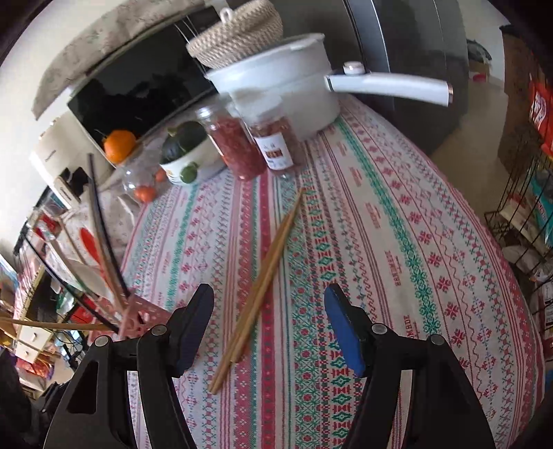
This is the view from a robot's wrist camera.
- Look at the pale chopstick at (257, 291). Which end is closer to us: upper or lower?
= lower
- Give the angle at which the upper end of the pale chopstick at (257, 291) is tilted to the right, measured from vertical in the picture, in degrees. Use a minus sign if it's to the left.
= 24
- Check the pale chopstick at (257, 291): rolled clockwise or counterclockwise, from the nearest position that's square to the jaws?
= CW
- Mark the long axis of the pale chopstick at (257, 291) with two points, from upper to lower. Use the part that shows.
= (302, 188) and (210, 392)
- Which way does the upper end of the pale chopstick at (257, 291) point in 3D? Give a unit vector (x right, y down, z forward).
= (0.37, -0.80, 0.48)
